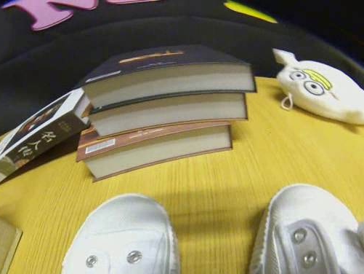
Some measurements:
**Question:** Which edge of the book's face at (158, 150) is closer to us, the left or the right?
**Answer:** left

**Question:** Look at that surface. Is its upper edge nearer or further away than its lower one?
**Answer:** nearer

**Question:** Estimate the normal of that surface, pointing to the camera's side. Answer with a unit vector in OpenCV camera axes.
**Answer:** x=0.20, y=0.41, z=-0.89

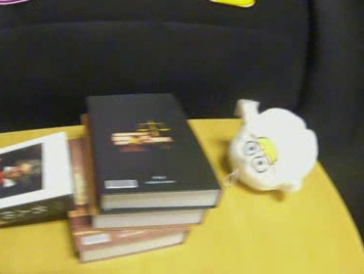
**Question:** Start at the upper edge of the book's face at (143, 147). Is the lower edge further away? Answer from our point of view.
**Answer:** no

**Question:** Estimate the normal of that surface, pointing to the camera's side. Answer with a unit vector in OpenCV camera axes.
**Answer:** x=0.11, y=-0.83, z=-0.54

